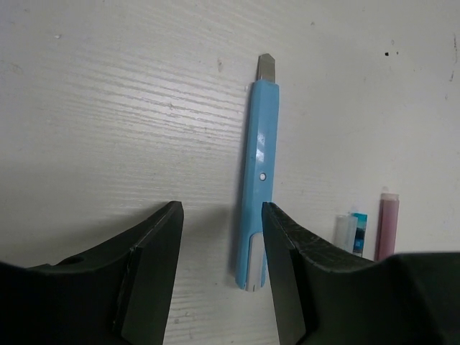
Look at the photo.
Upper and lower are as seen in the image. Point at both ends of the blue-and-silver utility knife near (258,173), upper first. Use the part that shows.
(270,54) and (246,290)
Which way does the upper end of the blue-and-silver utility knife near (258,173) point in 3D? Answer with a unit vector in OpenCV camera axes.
x=0.10, y=-0.99, z=0.04
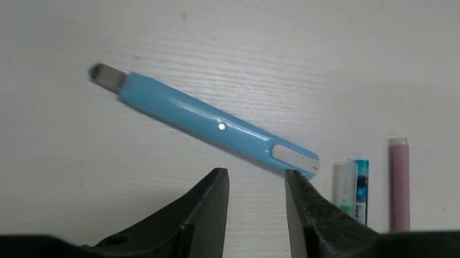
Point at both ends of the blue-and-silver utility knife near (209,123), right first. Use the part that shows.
(317,171) and (89,70)
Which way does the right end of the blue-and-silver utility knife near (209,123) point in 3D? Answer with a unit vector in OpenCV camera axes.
x=0.90, y=0.40, z=0.18
